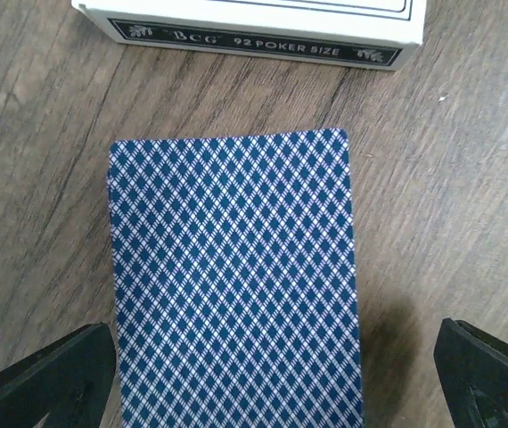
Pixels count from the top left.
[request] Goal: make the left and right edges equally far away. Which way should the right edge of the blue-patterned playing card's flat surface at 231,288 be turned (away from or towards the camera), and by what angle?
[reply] turn it 6 degrees away from the camera
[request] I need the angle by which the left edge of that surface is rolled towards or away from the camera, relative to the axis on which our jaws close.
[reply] 1 degree towards the camera
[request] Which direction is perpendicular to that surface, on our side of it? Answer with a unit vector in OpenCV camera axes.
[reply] [-0.04, -0.02, -1.00]
